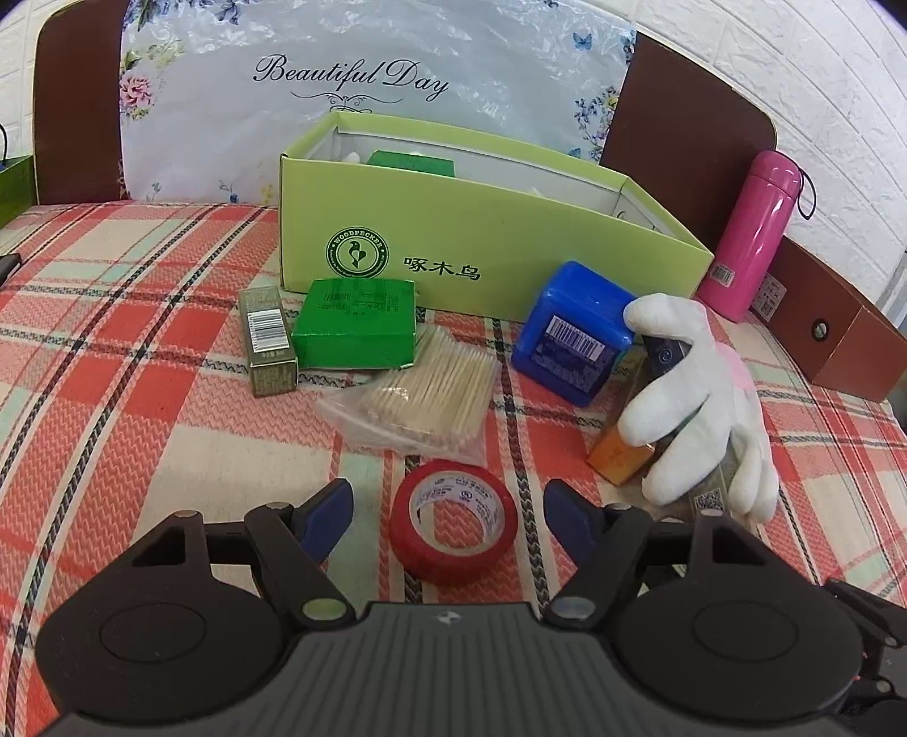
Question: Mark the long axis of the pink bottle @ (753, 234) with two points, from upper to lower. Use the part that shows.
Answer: (776, 152) and (722, 316)

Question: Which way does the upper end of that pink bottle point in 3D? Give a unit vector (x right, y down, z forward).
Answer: x=0.25, y=-0.87, z=-0.43

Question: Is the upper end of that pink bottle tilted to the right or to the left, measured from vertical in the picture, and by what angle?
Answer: 18° to the right

